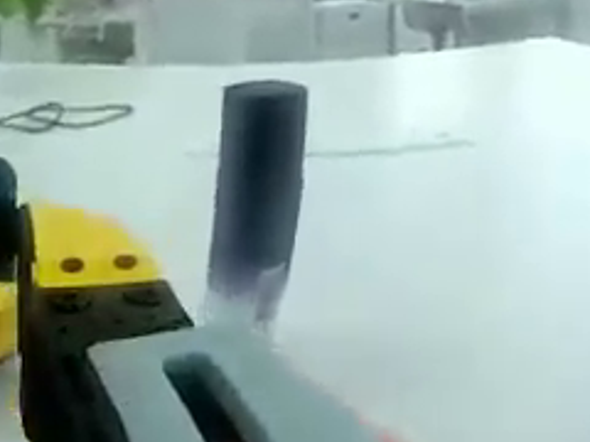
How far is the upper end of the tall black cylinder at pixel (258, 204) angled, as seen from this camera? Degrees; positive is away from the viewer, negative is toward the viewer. -24
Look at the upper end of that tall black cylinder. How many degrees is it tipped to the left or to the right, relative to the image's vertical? right by 6°
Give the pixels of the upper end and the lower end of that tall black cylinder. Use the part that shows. (265, 81) and (240, 325)
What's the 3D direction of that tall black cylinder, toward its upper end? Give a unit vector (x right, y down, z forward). [0.06, -0.91, -0.41]
